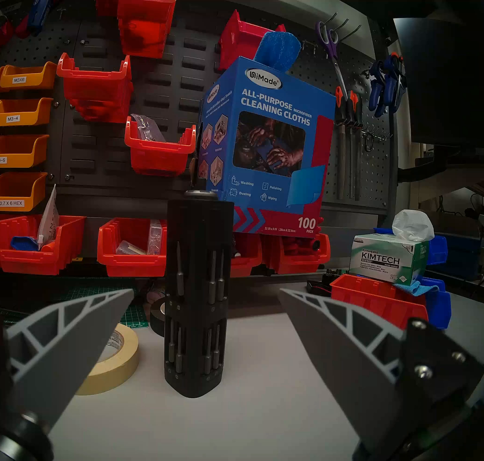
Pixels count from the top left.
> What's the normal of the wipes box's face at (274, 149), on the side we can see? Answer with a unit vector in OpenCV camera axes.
x=0.45, y=0.19, z=-0.87
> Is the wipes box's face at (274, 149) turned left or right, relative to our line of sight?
right
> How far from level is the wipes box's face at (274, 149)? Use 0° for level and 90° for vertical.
86 degrees
